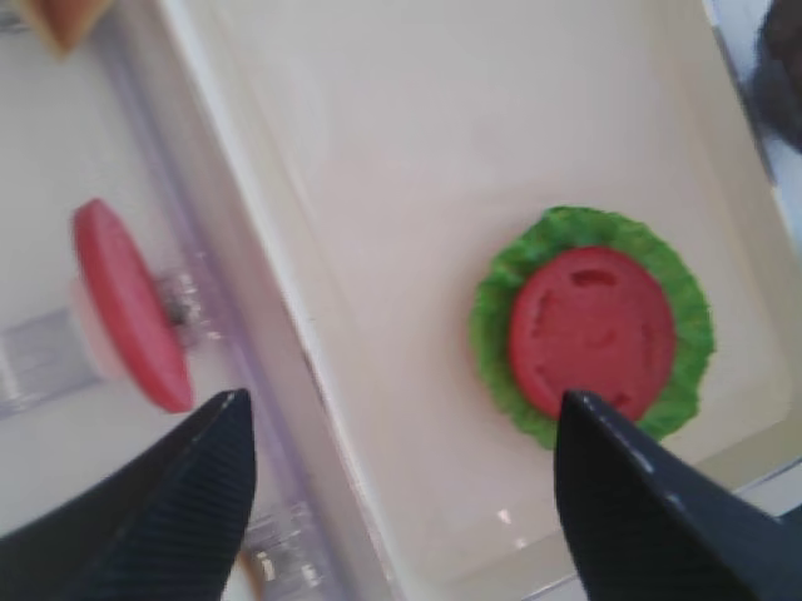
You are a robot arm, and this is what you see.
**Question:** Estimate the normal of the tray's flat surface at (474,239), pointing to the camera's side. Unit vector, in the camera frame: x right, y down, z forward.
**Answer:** [0.22, 0.00, -0.98]

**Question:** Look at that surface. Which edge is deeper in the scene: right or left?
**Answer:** The right edge.

